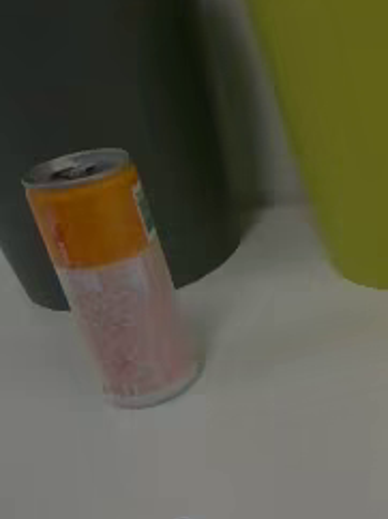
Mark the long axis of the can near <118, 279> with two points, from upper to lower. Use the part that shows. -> <68, 154> and <166, 398>
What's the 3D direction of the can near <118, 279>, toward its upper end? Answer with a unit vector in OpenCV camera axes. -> x=-0.28, y=-0.88, z=-0.38
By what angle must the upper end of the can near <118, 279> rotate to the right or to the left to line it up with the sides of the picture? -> turn it right by 22°
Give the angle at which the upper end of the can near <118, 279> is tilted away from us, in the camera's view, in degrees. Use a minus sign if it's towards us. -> -23
